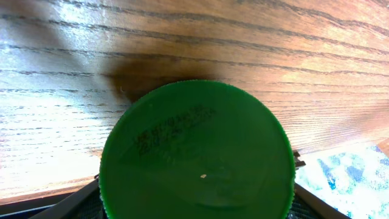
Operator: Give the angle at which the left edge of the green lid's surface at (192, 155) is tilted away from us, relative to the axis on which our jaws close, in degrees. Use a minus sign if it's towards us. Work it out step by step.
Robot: Normal (right, down, forward): (0.04, -0.28, -0.96)
Line between the fingertips: (1.00, 0.01, 0.00)
Result: -3
